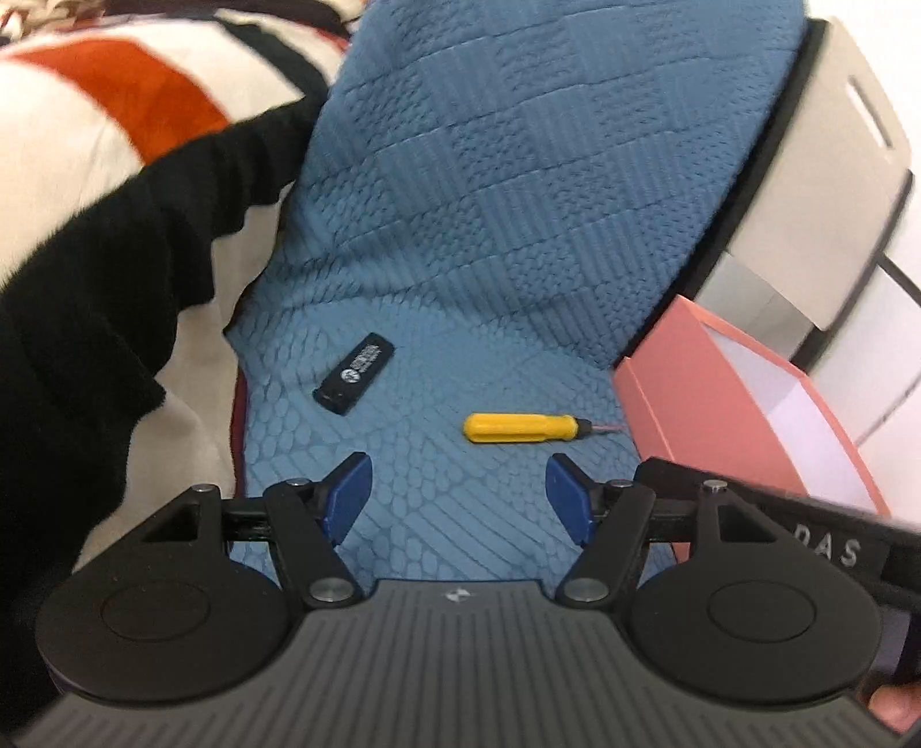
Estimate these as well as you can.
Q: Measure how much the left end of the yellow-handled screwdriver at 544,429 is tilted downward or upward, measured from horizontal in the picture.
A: 0 deg
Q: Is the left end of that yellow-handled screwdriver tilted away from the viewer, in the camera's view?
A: no
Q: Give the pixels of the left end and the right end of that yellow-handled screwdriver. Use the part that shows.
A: 463,427 and 625,428
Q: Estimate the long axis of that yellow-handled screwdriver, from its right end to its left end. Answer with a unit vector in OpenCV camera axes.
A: [-0.86, -0.09, -0.50]
